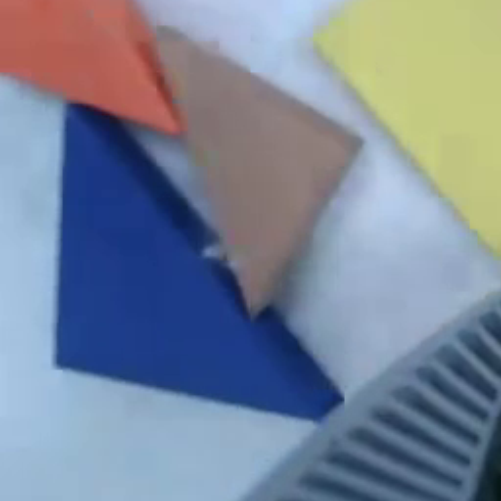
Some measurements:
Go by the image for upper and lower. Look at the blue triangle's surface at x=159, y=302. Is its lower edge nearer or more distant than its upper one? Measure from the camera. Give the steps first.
Normal (right, down, forward): x=-0.39, y=0.38, z=-0.84
Result: More distant

